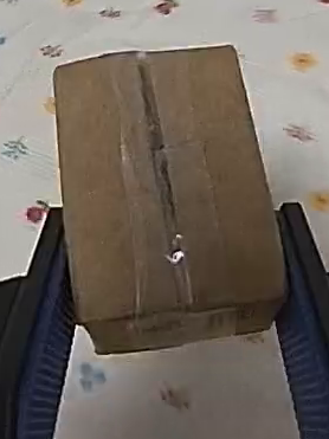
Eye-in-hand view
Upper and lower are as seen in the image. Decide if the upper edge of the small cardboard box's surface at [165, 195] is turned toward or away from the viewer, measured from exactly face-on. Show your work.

Normal (right, down, forward): (-0.04, -0.41, -0.91)
Result: Away from the viewer

